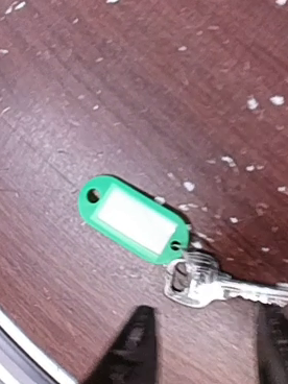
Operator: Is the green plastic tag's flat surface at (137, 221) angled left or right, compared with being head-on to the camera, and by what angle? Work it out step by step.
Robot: Normal (right, down, forward): x=-0.19, y=0.00, z=-0.98
Result: 12° left.
